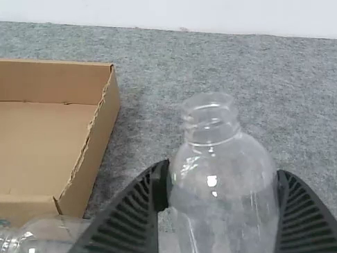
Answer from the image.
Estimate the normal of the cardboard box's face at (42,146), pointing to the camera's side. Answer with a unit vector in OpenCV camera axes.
x=-0.06, y=-0.68, z=-0.73

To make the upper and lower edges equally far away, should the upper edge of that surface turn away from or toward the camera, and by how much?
turn it 43° toward the camera

